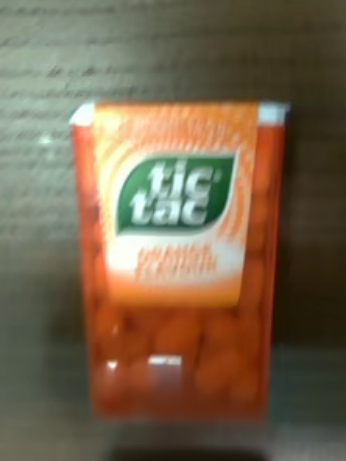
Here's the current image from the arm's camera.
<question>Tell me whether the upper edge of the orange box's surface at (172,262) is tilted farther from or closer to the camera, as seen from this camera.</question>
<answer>Closer to the camera</answer>
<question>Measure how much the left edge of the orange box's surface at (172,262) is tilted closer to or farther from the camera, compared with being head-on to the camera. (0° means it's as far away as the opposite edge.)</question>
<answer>2 degrees farther from the camera</answer>
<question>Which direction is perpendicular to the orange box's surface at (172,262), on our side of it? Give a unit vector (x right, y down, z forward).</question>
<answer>(-0.04, 0.24, -0.97)</answer>
